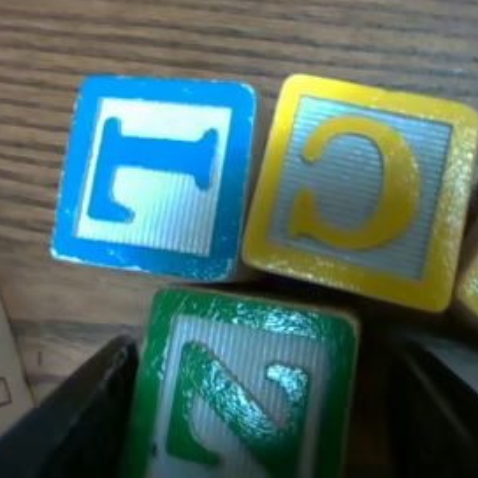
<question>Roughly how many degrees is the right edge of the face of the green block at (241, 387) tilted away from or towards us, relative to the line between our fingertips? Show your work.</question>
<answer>Normal (right, down, forward): [-0.18, -0.11, -0.98]
Line between the fingertips: [1.00, 0.01, -0.04]
Result: towards by 8 deg</answer>
